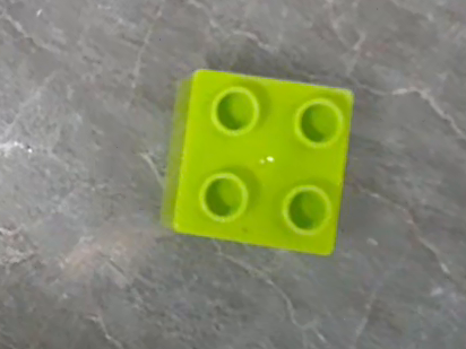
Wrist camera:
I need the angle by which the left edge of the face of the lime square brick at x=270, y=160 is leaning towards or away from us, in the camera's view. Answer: 16 degrees towards
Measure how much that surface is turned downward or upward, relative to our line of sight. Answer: 1 degree up
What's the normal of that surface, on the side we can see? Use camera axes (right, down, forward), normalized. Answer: x=0.23, y=-0.01, z=-0.97
